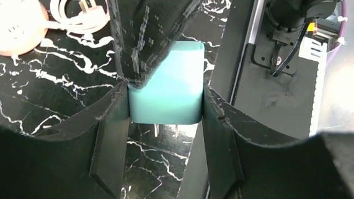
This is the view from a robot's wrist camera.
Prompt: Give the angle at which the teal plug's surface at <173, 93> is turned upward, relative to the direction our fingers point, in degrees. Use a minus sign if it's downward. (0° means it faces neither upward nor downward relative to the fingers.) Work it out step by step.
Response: Normal (right, down, forward): x=0.01, y=0.41, z=-0.91
Fingers: x=-0.01, y=-0.85, z=0.52
Result: 35

